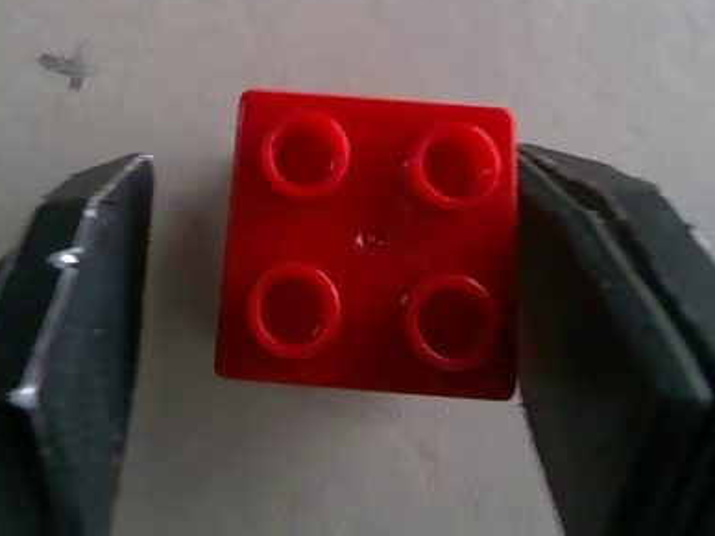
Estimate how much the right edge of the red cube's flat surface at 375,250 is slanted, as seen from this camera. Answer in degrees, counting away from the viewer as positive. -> 7
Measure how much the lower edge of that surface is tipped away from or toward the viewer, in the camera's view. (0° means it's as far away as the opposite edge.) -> 1° away
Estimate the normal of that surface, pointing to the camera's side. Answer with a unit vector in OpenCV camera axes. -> x=0.09, y=0.05, z=-0.99
